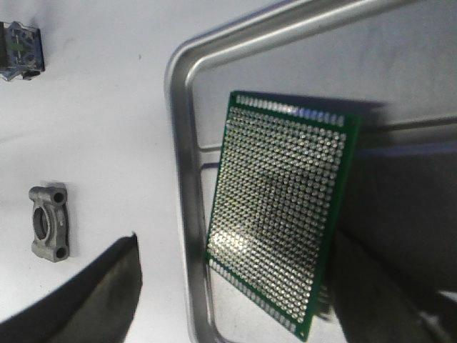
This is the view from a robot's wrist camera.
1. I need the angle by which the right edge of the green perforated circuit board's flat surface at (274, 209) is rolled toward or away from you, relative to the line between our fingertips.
46° toward.
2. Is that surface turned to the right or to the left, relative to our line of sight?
Left.
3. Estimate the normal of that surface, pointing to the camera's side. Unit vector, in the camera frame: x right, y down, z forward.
x=-0.73, y=0.03, z=-0.69
